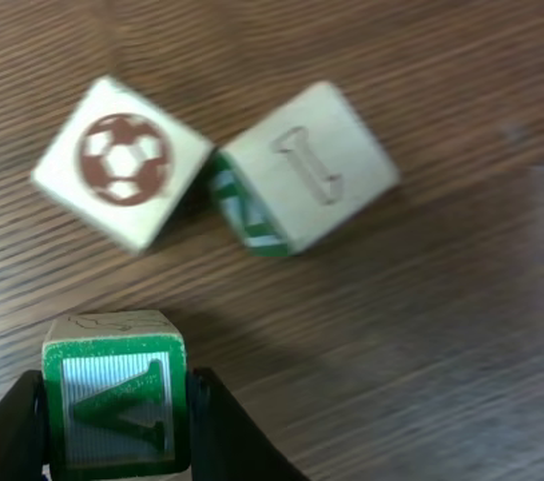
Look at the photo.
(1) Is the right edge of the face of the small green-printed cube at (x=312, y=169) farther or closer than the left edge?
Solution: farther
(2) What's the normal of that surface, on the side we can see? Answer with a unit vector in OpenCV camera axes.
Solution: [0.34, -0.06, -0.94]
